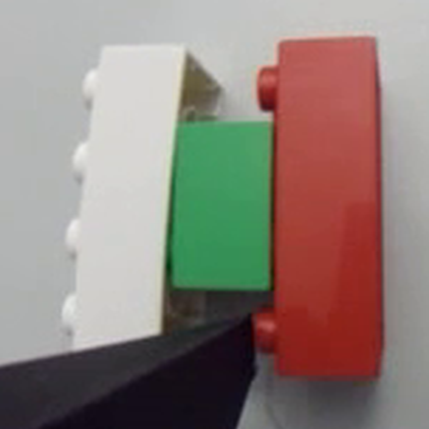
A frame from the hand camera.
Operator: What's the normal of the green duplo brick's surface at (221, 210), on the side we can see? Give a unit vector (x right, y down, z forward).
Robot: x=-0.28, y=-0.07, z=-0.96
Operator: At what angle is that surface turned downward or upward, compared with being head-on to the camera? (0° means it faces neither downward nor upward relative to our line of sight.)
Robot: 4 degrees upward
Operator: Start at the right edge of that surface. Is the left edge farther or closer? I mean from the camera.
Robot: farther
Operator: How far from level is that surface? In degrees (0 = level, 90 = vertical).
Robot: 1 degree
